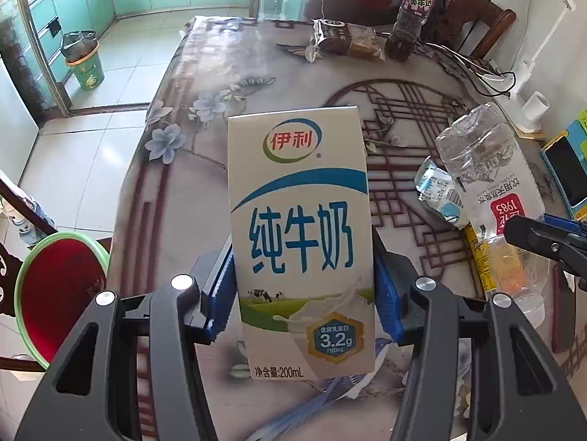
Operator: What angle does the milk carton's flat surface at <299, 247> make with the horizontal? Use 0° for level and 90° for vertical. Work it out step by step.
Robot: Normal (right, down, forward): (-0.05, 0.05, -1.00)
Up: (0.12, -0.40, -0.91)
Result: 28°
